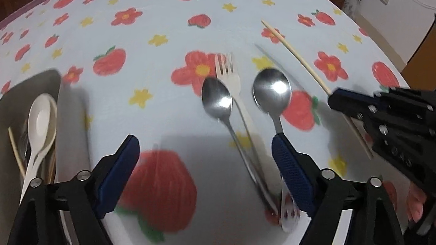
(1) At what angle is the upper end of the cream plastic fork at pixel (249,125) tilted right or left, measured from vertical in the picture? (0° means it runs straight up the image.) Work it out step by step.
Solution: Ends: upper (218,53); lower (278,196)
Result: left by 23°
